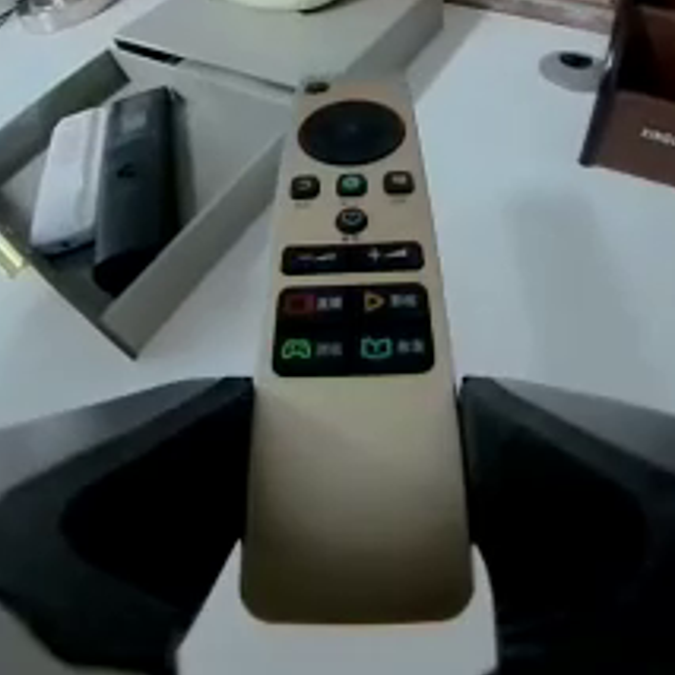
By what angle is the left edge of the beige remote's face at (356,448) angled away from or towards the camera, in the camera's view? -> away by 3°
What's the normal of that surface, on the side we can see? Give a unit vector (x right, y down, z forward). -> (-0.09, -0.30, -0.95)
